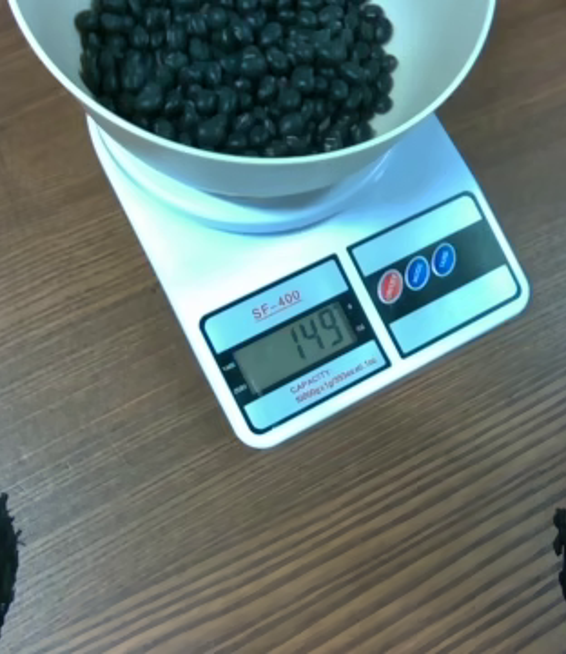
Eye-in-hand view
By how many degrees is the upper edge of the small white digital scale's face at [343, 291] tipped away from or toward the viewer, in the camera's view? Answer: 11° away from the viewer
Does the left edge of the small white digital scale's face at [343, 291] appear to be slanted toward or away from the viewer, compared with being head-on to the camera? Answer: toward the viewer
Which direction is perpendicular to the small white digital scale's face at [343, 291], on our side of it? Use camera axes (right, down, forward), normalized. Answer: [0.12, -0.12, -0.99]
